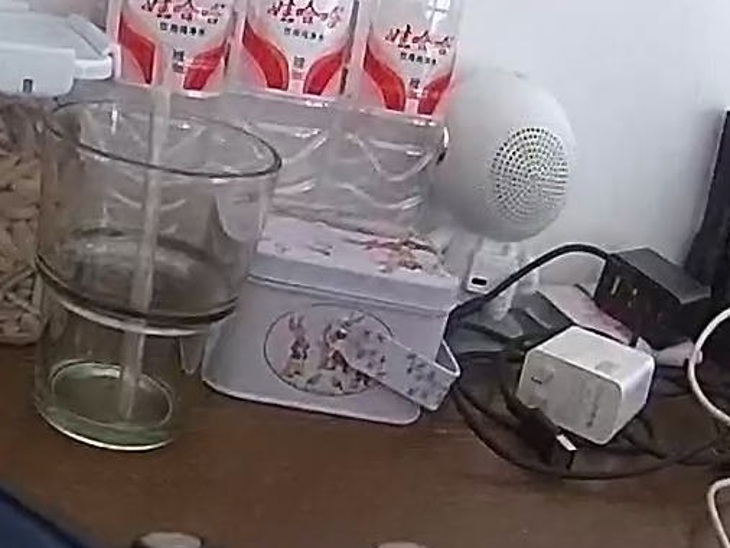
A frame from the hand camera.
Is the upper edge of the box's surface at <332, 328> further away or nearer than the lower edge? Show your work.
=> Normal (right, down, forward): (0.25, 0.32, -0.91)
Result: nearer
